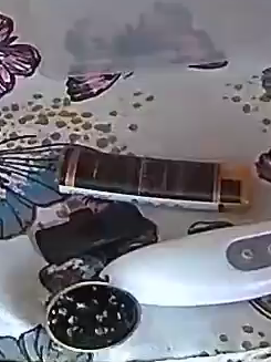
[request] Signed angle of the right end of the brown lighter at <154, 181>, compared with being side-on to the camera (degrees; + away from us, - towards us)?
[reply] -4
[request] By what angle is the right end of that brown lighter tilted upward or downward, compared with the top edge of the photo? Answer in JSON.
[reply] {"direction": "down", "degrees": 6}
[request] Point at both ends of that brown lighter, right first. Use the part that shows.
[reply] <252, 188> and <57, 168>
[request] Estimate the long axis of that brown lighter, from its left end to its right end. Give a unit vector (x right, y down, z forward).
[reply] [0.99, 0.11, -0.09]
